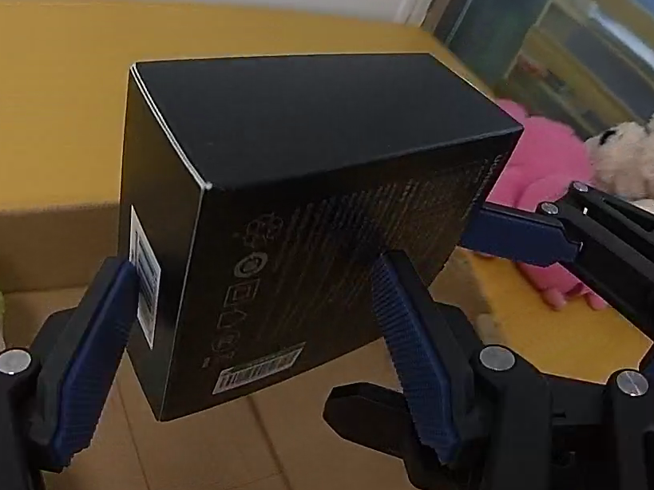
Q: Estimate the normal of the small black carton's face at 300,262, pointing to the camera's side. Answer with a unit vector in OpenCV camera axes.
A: (0.52, 0.69, -0.51)
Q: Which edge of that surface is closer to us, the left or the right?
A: The left edge
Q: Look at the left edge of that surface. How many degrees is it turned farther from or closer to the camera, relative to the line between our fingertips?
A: Closer to the camera by 25°
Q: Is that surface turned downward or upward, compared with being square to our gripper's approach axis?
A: Downward
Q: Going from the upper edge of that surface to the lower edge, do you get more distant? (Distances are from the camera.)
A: Yes
